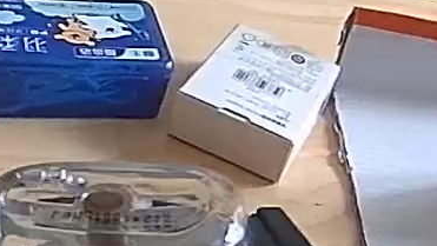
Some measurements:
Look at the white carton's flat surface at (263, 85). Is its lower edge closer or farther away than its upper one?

closer

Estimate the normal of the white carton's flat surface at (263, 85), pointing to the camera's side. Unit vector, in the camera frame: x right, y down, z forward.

x=0.23, y=-0.77, z=-0.60

